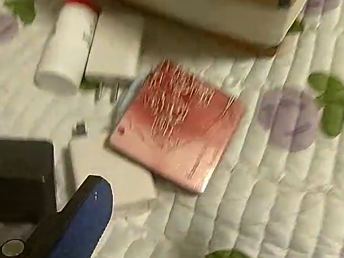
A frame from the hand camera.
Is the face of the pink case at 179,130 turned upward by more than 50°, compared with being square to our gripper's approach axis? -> no
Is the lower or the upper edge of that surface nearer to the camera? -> lower
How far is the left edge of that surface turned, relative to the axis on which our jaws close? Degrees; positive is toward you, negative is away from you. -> 17
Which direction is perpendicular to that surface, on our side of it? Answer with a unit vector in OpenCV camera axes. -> (0.13, -0.32, -0.94)
